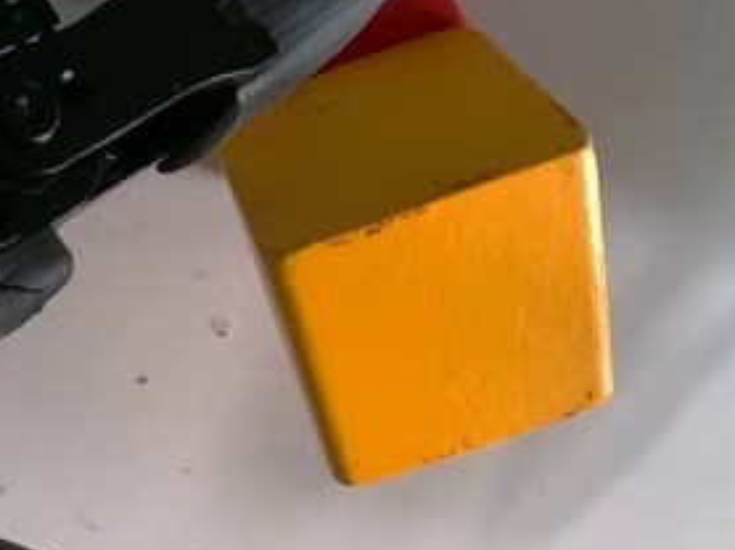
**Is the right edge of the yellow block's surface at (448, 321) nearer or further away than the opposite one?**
further away

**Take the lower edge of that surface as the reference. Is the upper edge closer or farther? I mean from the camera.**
closer

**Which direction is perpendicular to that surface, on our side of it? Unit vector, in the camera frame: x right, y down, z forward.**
x=0.27, y=0.50, z=-0.82

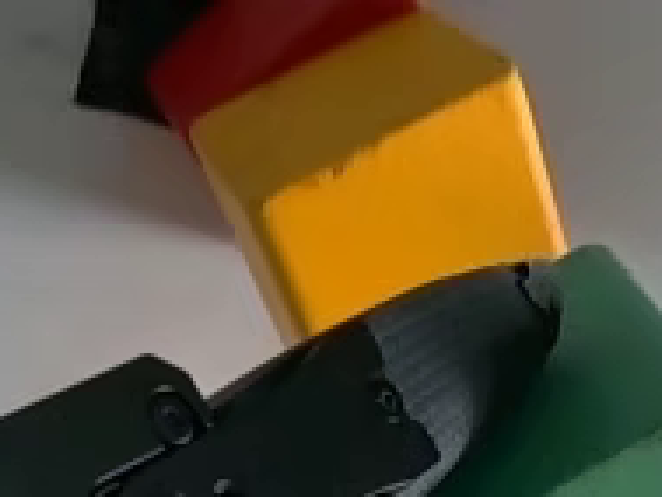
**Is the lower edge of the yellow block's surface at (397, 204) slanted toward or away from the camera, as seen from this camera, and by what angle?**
15° away from the camera

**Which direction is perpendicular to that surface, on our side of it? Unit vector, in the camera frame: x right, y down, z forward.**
x=0.22, y=0.28, z=-0.94

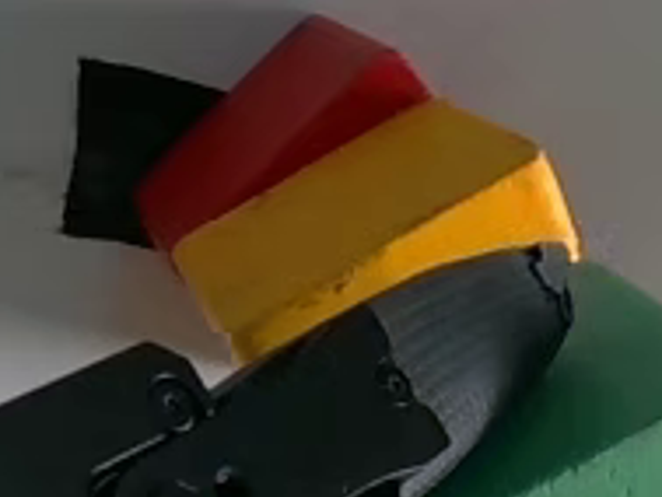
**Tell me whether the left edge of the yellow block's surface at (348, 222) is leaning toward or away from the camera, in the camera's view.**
away from the camera

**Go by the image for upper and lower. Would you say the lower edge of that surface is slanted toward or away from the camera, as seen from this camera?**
toward the camera

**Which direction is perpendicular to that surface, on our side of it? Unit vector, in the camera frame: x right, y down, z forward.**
x=-0.41, y=-0.85, z=-0.33

